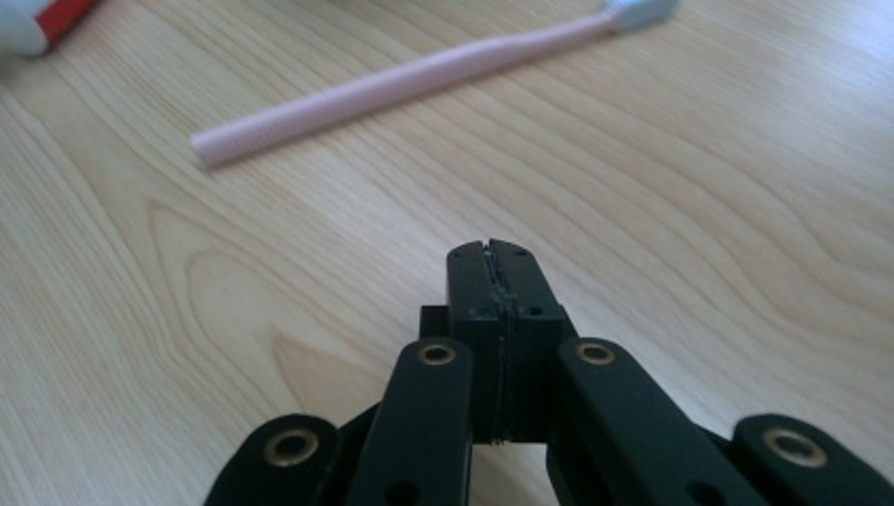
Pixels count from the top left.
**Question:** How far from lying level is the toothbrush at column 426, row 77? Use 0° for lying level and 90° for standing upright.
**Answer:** 1°.

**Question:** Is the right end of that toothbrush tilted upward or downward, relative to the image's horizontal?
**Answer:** Upward.

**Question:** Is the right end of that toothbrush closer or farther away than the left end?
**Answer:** Farther away.

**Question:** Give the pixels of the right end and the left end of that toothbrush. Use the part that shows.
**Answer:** column 675, row 1 and column 193, row 149

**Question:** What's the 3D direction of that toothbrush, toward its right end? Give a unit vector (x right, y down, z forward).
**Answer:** [0.94, -0.33, 0.10]

